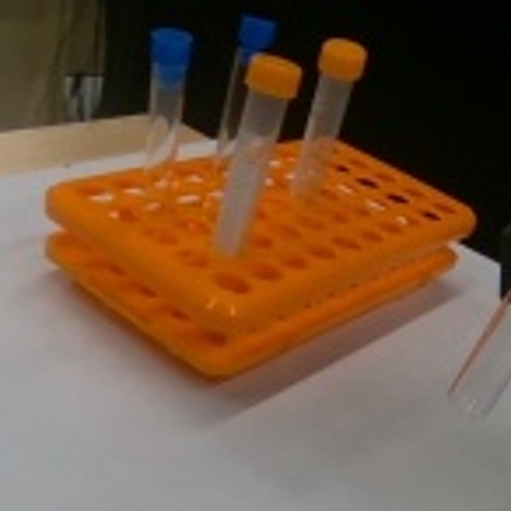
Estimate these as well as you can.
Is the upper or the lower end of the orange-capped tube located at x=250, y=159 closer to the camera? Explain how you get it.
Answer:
Ends: lower x=225, y=254; upper x=278, y=57
Axis, upper to lower (right, down, forward): (-0.26, 0.89, 0.36)
Result: upper
